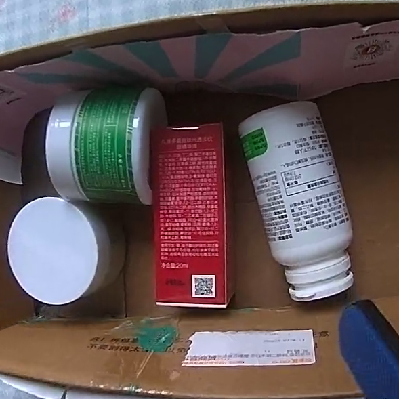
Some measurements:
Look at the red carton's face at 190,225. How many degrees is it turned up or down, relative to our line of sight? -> 4 degrees down.
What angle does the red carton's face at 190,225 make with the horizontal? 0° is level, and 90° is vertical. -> 2 degrees.
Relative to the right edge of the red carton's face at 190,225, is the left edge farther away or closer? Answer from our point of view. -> Farther away.
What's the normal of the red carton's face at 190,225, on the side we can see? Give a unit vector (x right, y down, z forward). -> [-0.19, 0.01, -0.98]
